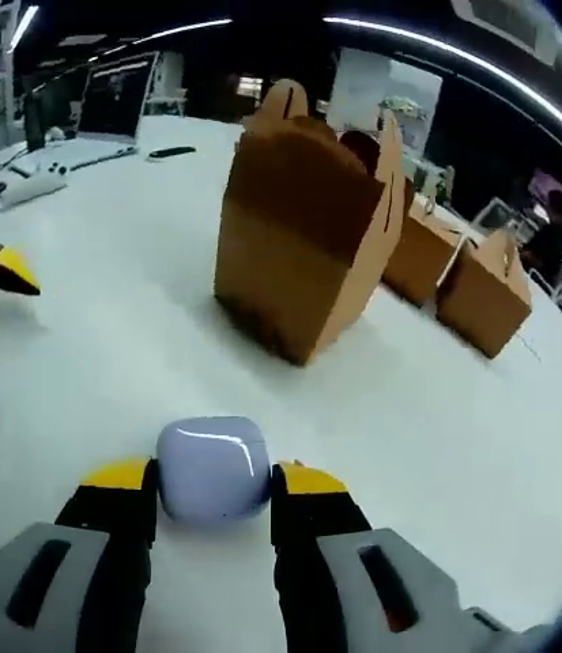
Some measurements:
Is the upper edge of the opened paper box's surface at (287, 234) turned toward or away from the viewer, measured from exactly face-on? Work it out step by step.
Normal (right, down, forward): x=-0.59, y=0.40, z=-0.70
Result: toward the viewer
